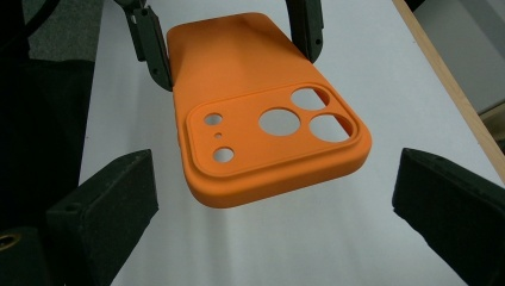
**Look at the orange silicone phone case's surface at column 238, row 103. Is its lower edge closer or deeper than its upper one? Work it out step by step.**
Normal (right, down, forward): [-0.05, -0.69, -0.72]
Result: Closer

